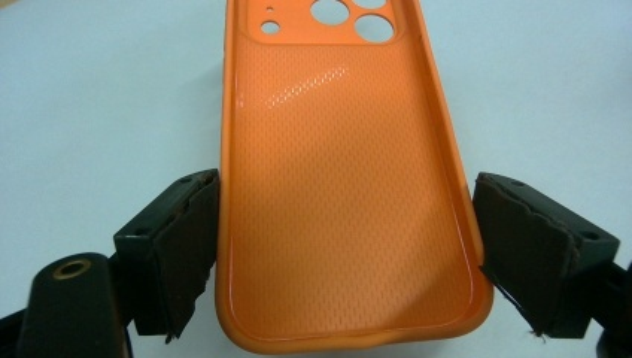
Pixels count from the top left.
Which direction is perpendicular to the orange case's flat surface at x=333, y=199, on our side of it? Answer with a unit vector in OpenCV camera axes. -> x=0.02, y=-0.37, z=-0.93
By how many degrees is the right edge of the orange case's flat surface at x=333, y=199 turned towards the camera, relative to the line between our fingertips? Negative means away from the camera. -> -1
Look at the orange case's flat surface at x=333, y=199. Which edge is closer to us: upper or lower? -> the lower edge
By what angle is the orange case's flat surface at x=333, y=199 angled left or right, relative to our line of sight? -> 4° right
